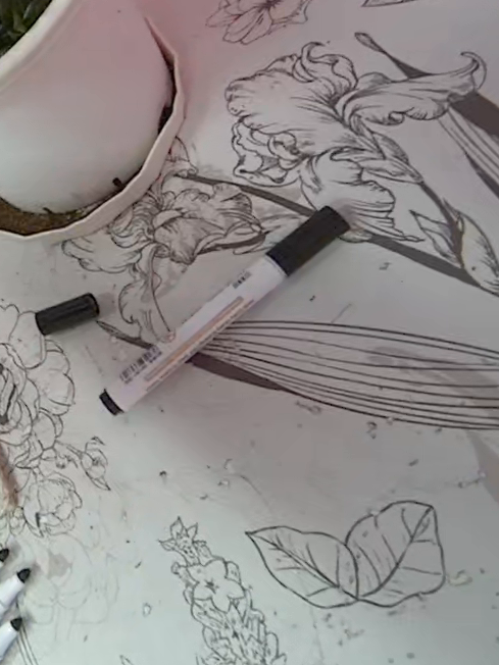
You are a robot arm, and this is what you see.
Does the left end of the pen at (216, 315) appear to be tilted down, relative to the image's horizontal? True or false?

true

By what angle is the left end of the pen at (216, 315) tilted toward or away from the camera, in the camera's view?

2° toward

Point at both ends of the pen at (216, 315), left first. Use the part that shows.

(104, 406) and (339, 214)

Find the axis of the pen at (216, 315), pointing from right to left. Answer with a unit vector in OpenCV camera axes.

x=-0.75, y=0.66, z=-0.05

